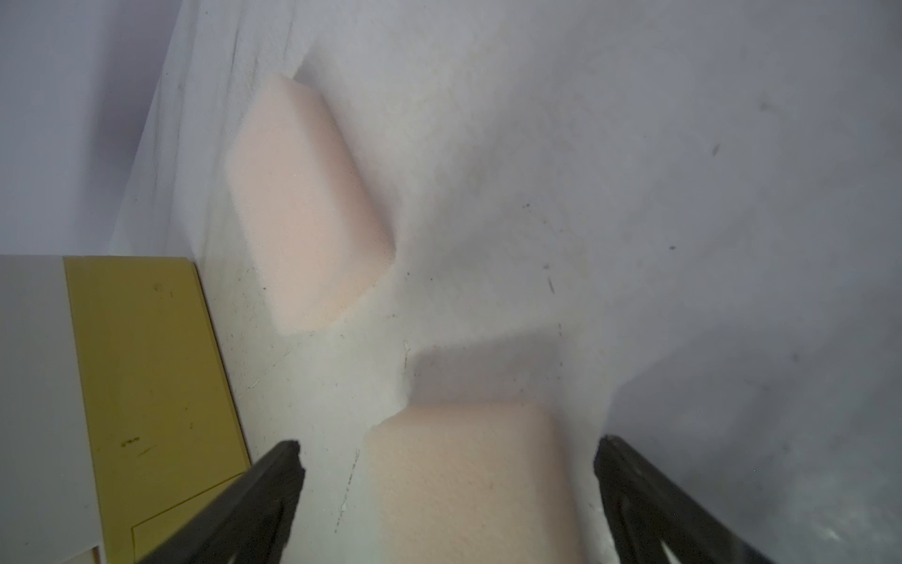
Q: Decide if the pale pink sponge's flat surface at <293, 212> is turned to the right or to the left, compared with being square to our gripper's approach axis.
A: Left
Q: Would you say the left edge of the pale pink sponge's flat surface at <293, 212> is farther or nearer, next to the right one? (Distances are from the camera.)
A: Farther
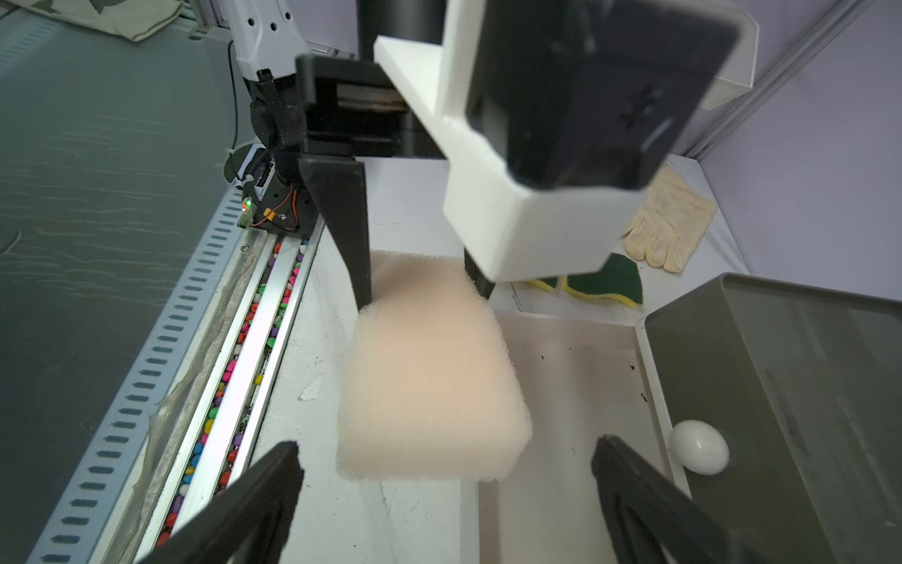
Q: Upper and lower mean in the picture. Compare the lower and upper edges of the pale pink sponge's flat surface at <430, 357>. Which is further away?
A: Upper
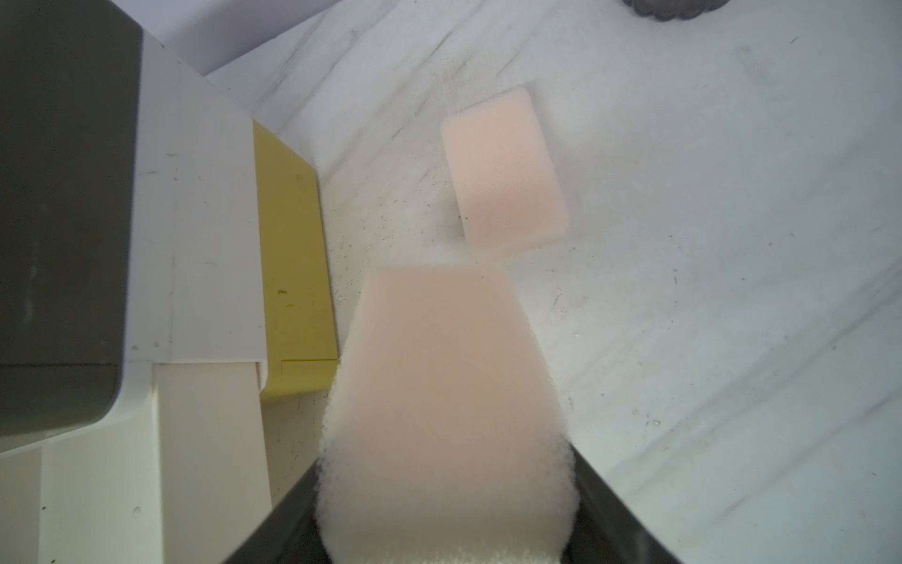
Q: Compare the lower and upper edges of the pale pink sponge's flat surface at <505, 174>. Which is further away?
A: Upper
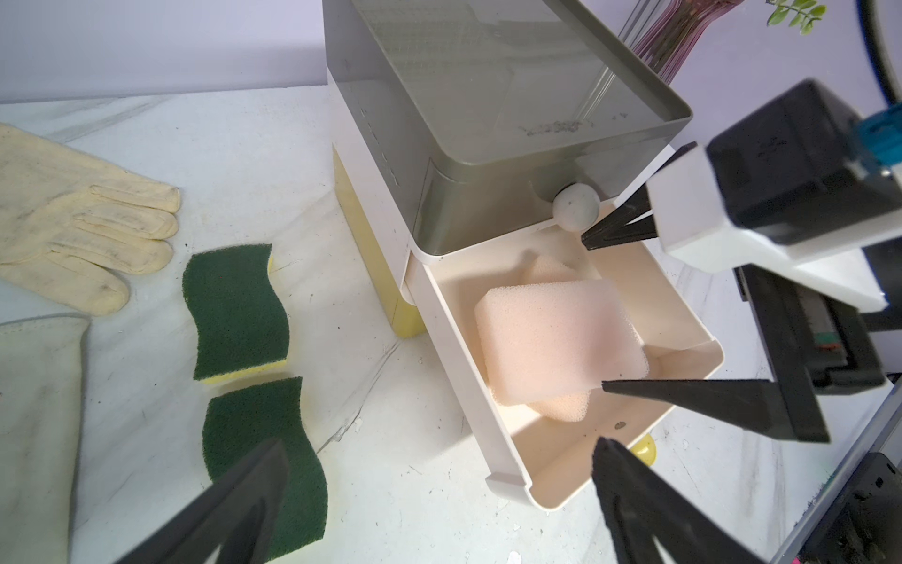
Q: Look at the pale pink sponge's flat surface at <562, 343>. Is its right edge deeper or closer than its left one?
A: Deeper
